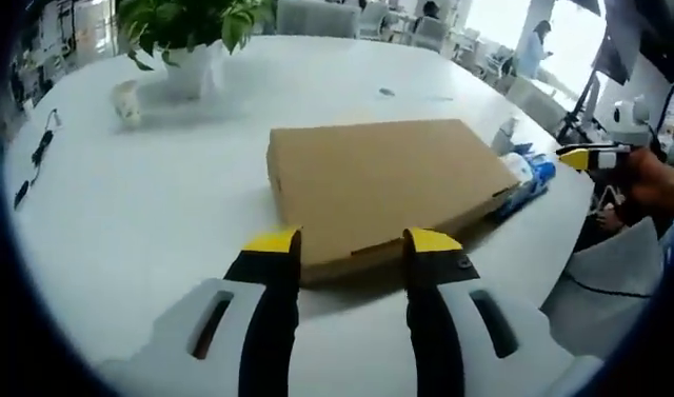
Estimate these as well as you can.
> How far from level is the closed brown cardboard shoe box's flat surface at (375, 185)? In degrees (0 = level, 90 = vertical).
4 deg
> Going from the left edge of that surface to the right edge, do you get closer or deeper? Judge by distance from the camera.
deeper
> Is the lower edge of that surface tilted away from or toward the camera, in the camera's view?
toward
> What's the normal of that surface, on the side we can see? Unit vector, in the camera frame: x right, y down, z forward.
(0.10, -0.55, -0.83)
